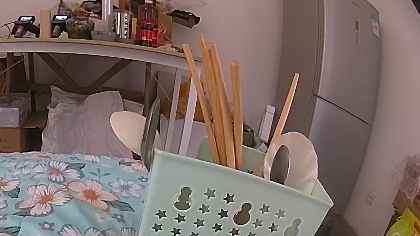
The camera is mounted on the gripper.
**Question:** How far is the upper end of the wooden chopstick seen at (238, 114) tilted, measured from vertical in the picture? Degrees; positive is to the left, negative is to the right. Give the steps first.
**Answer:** Ends: upper (234, 60); lower (237, 169)
Result: 2

